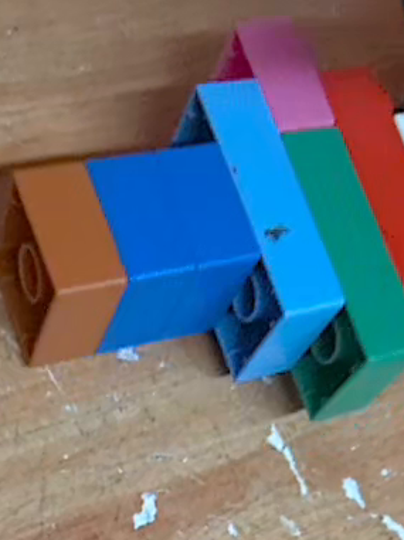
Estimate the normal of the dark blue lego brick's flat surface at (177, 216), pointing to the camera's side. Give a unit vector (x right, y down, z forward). [0.38, -0.58, -0.72]
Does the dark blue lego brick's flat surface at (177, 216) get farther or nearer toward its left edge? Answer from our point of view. Nearer
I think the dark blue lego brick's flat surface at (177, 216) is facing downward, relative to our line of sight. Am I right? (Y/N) N
